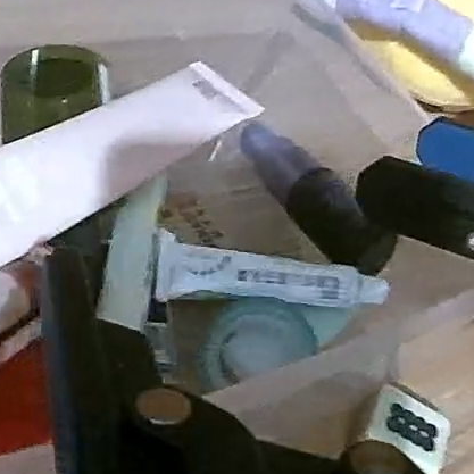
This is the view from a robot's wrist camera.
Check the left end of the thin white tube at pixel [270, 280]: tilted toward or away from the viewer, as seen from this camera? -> Toward the viewer.
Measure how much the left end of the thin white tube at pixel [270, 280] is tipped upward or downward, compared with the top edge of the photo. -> 7 deg upward.
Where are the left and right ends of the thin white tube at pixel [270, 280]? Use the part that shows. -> [153, 264] and [387, 293]
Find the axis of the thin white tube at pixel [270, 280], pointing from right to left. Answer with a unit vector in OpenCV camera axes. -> [-0.97, -0.15, -0.20]
